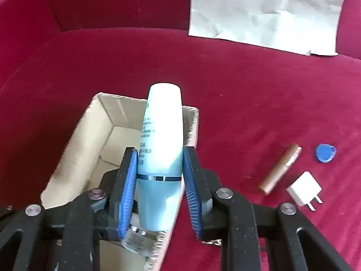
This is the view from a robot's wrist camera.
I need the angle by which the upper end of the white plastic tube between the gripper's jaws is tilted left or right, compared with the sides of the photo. Right by 4 deg.
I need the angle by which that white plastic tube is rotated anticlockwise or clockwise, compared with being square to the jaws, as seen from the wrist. Clockwise by 4 deg.
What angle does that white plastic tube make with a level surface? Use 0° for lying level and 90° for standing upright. 24 deg.
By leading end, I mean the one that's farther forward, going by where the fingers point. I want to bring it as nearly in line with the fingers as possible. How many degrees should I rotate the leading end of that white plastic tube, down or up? Turn it down by 60 deg.
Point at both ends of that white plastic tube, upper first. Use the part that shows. <165, 83> and <155, 231>
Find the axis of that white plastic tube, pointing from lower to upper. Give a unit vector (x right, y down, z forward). (0.05, -0.99, 0.10)
